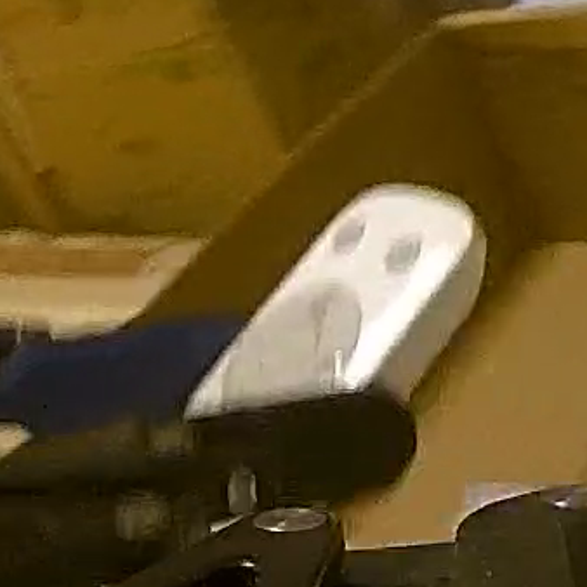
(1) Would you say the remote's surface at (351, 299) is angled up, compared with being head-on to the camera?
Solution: Yes
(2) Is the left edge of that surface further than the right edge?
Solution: Yes
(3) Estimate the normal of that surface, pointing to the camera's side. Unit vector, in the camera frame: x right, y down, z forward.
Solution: [-0.52, -0.63, -0.58]
